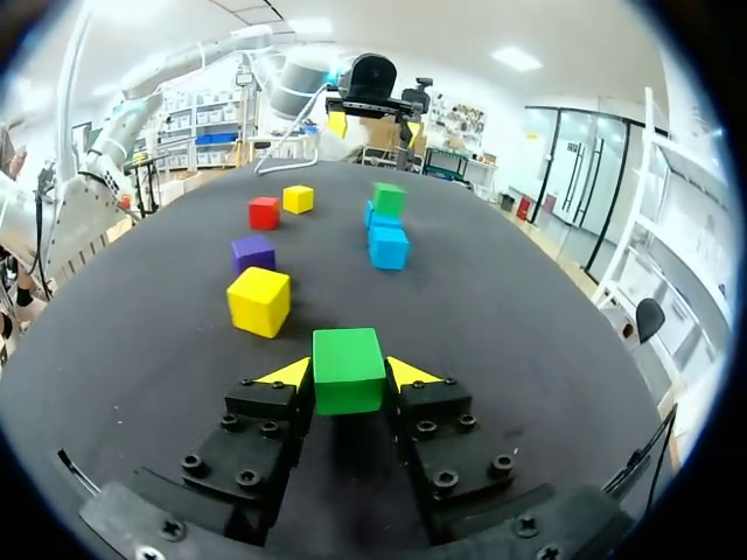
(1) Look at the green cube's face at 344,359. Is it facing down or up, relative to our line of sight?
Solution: up
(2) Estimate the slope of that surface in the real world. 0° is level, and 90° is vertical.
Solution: 7°
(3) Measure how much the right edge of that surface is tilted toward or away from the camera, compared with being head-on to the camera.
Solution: away by 2°
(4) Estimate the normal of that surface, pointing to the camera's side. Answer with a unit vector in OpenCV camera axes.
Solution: (0.09, -0.87, -0.49)
